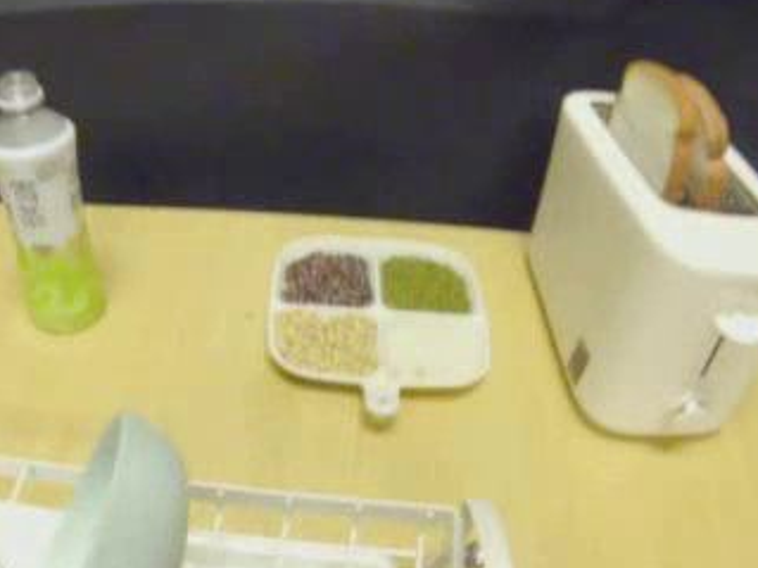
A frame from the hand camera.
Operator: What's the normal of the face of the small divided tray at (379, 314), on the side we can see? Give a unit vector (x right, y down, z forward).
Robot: (0.11, -0.77, -0.63)
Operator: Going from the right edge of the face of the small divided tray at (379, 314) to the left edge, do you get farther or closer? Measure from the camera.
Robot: Closer.
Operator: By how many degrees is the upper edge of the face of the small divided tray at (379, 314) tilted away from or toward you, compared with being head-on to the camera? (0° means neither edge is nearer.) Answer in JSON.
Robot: {"direction": "away", "degrees": 48}
